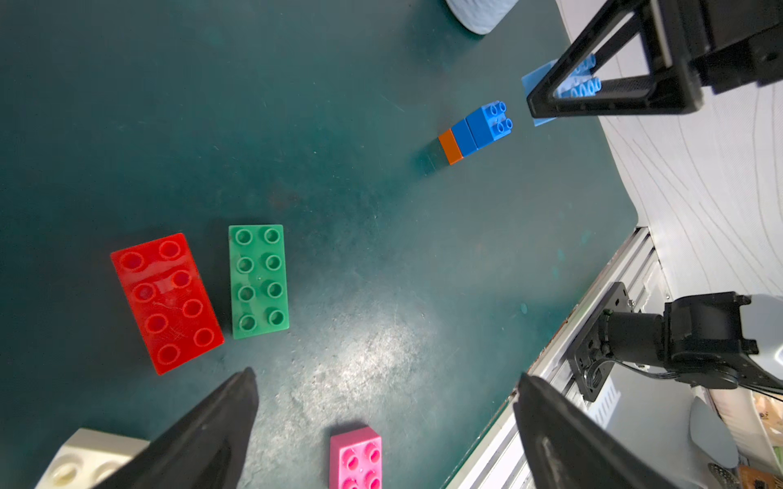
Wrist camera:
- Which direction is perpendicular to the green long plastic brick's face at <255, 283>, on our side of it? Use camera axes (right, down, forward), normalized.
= (0.46, -0.17, -0.87)
